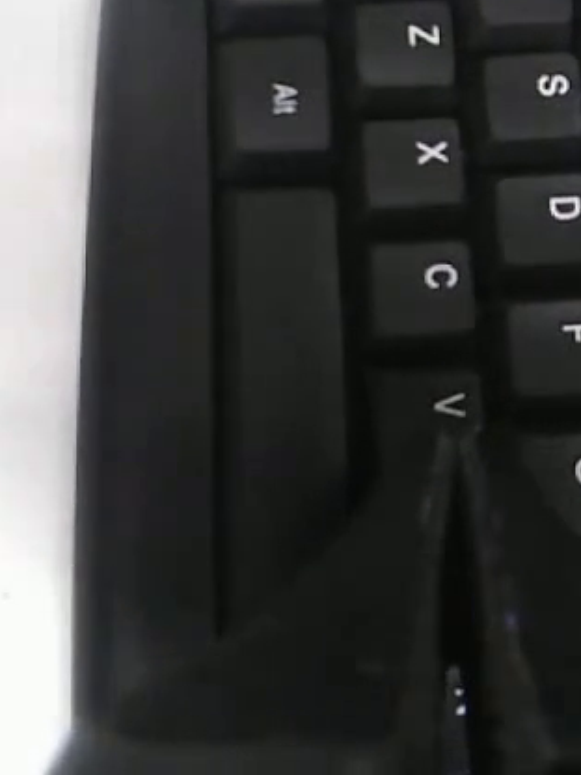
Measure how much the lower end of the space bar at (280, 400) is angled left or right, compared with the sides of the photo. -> 2° left.
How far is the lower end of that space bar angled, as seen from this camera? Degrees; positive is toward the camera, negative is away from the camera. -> 5
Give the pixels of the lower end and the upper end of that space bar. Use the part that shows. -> (270, 627) and (289, 188)
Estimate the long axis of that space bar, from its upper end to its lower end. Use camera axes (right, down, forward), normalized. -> [-0.03, 1.00, -0.09]
